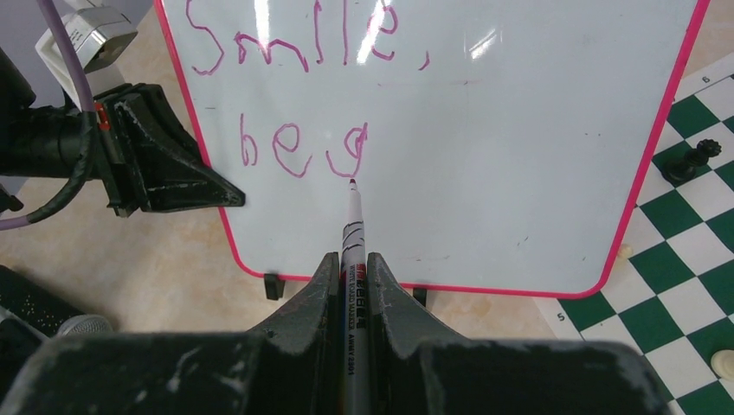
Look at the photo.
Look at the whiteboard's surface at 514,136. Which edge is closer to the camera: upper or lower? Upper
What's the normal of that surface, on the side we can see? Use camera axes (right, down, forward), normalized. (-0.25, 0.49, -0.83)
